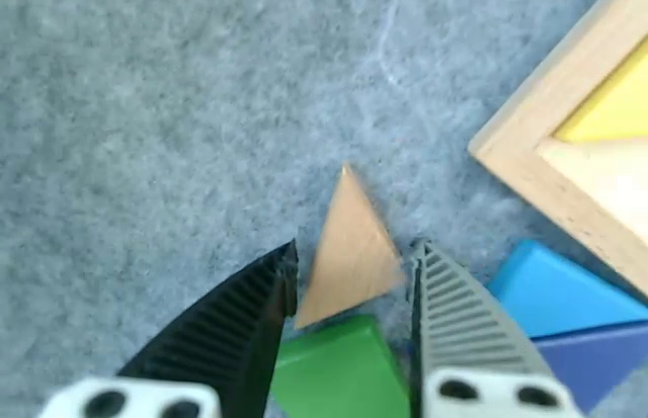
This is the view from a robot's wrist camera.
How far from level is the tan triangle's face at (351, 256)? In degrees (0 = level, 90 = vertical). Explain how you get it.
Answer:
Normal (right, down, forward): [-0.15, 0.35, -0.92]
Up: [-0.08, 0.43, -0.90]
Result: 6°.
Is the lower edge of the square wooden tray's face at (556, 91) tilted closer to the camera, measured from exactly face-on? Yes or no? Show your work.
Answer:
Normal (right, down, forward): [-0.06, 0.47, -0.88]
Result: No.
